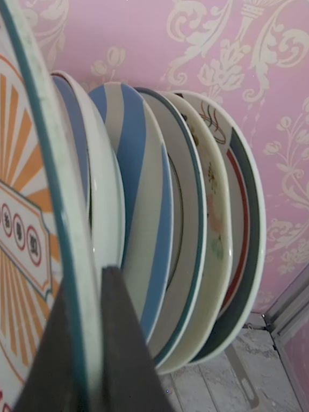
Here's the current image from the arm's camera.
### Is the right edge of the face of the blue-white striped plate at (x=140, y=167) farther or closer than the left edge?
Closer

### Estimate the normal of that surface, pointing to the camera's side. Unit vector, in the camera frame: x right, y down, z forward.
[-0.79, -0.03, -0.61]

